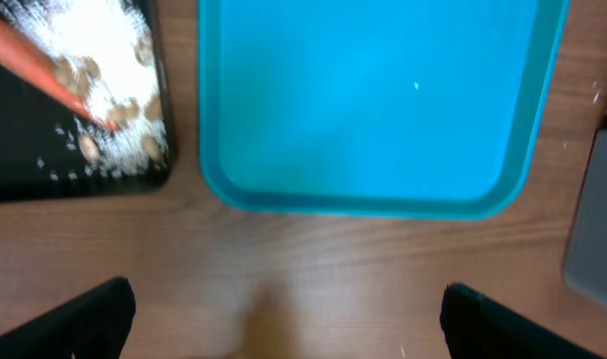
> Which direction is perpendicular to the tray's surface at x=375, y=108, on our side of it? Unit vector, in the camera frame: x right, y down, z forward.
x=0.08, y=0.25, z=-0.97
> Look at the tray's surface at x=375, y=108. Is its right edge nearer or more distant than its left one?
More distant
